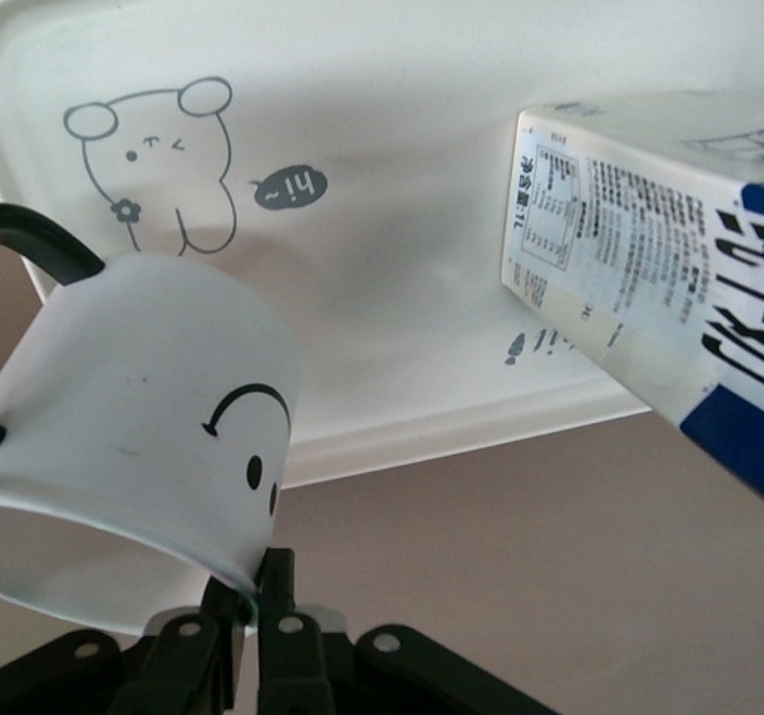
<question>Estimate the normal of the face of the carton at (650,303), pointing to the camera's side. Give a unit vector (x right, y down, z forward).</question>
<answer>x=-0.93, y=0.12, z=-0.35</answer>
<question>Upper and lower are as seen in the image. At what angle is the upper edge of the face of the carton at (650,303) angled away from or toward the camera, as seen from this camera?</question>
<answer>Toward by 6 deg.</answer>
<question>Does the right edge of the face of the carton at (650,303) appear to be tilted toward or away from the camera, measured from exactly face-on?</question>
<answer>Toward.</answer>
